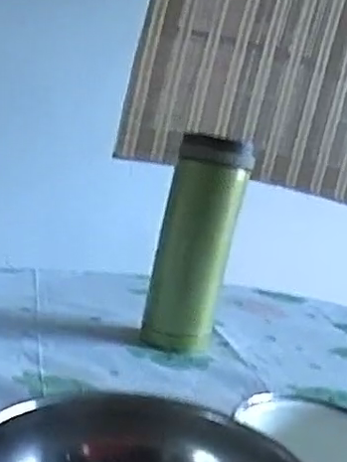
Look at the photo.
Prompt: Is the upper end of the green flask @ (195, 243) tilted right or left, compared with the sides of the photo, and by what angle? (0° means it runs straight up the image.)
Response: Right by 14°

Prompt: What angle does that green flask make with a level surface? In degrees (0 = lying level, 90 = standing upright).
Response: 89°

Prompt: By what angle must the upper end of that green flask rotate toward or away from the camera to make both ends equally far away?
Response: Turn it away from the camera by 7°

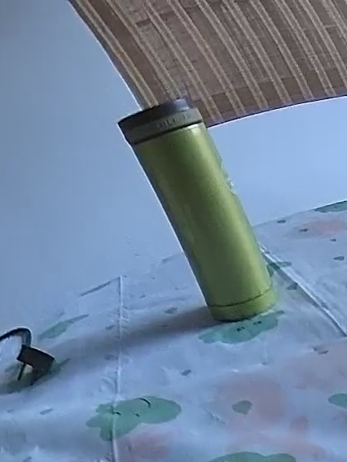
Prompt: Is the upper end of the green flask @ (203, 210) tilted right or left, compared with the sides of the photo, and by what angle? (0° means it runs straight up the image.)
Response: Left by 26°

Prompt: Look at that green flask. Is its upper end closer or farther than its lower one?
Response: Closer

